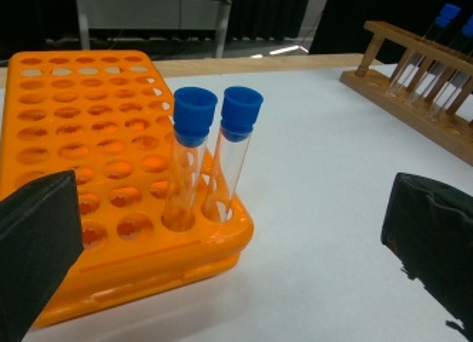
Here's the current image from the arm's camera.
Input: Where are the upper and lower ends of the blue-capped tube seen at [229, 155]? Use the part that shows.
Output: [246, 87] and [213, 220]
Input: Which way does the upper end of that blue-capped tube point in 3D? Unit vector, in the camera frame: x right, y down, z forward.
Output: (0.20, -0.74, -0.64)
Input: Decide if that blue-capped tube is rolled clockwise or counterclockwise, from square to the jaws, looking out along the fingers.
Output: clockwise
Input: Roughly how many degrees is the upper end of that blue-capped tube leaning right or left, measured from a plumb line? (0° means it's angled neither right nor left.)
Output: 0 degrees
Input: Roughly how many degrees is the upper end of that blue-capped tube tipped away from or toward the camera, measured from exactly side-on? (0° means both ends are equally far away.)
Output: 39 degrees toward the camera
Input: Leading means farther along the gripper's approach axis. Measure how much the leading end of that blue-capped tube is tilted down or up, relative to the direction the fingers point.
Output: 66 degrees down
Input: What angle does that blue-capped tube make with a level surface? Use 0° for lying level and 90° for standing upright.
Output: 90 degrees
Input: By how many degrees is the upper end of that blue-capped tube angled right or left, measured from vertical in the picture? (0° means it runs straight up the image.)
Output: 14 degrees right
